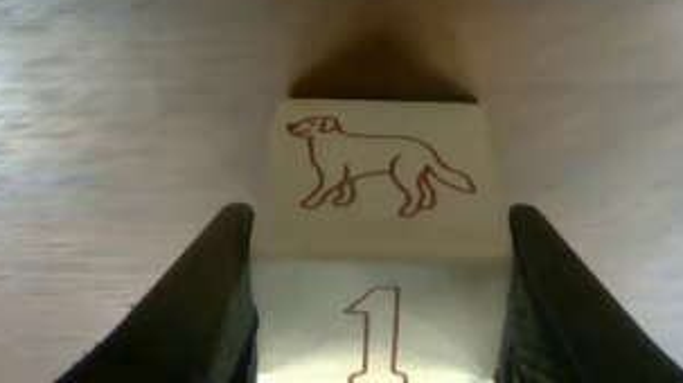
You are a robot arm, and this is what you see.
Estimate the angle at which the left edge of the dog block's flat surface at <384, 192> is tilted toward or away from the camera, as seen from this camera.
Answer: toward by 3°
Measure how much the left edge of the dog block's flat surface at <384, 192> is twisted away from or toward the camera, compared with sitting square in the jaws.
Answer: toward by 1°
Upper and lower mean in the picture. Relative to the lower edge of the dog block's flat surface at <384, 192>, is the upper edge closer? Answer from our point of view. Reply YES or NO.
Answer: NO
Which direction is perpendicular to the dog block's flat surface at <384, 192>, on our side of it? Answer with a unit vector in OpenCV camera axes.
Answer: (0.00, -0.76, -0.65)
